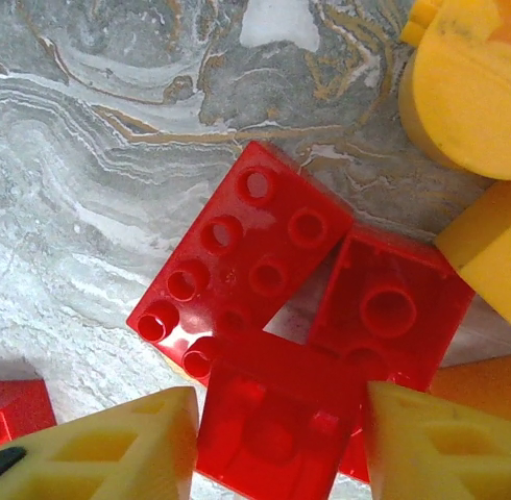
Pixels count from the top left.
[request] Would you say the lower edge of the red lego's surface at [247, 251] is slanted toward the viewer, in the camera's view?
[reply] No.
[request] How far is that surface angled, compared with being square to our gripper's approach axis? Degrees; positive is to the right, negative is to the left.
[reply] -10
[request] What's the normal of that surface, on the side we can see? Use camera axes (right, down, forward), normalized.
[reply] [-0.23, 0.23, -0.95]
